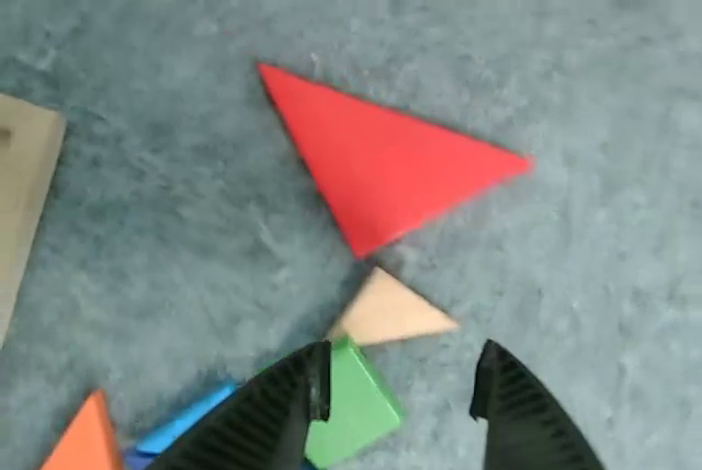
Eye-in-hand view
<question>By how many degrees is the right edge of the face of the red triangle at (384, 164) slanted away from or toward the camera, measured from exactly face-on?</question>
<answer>8 deg away.</answer>
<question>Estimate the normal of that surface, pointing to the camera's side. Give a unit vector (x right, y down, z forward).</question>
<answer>[0.08, -0.01, -1.00]</answer>
